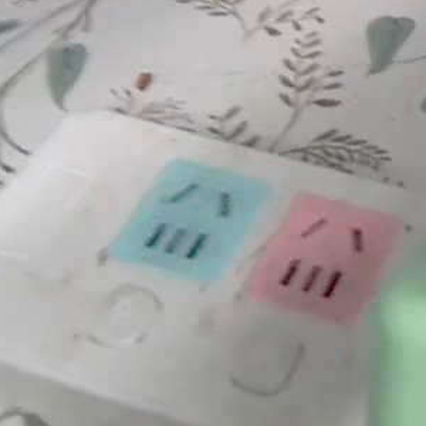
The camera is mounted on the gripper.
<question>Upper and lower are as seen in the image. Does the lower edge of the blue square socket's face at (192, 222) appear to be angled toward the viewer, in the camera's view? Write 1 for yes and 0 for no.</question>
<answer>1</answer>
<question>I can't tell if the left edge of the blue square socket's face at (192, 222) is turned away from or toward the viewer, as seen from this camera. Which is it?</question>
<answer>Away</answer>
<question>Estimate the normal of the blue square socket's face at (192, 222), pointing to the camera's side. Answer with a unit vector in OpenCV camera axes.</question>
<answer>x=-0.25, y=-0.61, z=-0.75</answer>
